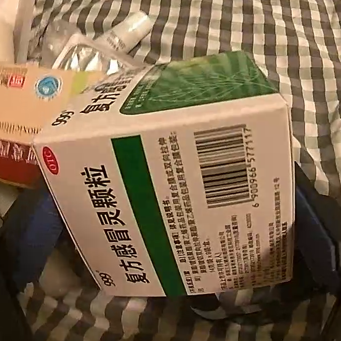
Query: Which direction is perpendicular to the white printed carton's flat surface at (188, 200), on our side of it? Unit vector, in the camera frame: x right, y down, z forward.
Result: [-0.07, 0.52, -0.85]
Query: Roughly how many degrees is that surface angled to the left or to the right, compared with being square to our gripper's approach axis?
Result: 3 degrees left
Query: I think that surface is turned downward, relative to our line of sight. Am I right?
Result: yes
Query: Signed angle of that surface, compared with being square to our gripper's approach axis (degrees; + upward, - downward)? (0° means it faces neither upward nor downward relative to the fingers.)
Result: 0
